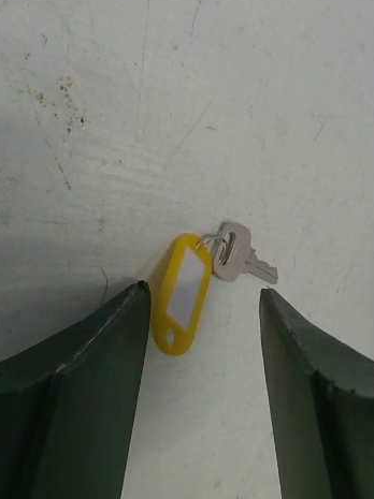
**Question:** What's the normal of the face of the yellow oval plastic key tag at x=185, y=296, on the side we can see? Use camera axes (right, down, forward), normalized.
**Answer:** [0.77, -0.17, -0.61]

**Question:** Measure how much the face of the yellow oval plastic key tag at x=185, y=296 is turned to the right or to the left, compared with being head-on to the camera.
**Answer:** to the right by 51 degrees

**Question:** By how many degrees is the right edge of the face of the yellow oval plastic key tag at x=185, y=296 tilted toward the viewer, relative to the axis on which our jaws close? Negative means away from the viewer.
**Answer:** -55

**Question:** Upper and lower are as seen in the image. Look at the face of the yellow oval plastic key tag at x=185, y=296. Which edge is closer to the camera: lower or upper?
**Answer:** the lower edge

